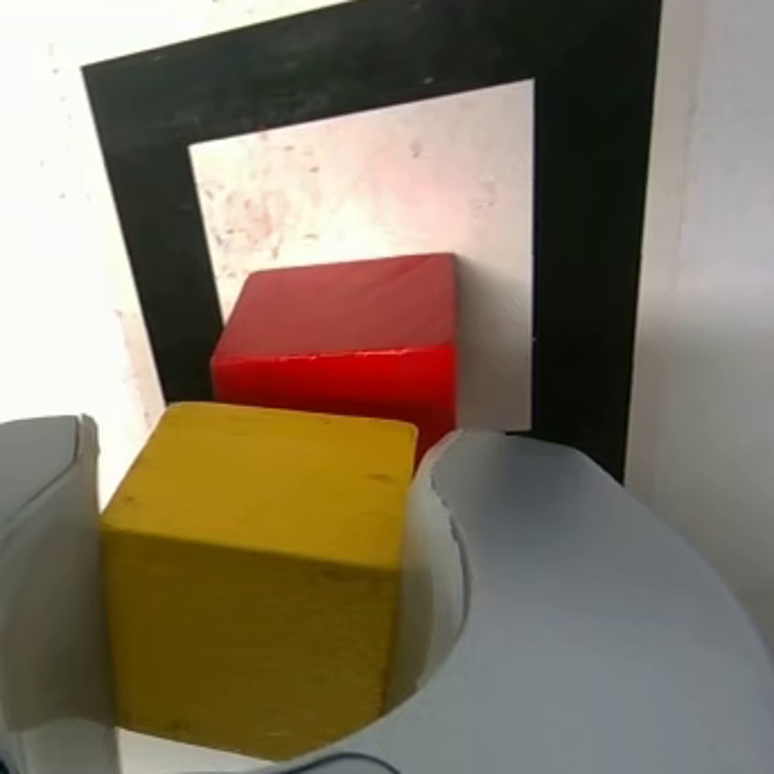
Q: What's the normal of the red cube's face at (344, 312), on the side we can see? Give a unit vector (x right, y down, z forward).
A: x=-0.06, y=-0.87, z=-0.49
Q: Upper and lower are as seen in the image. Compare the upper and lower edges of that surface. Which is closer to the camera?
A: the lower edge
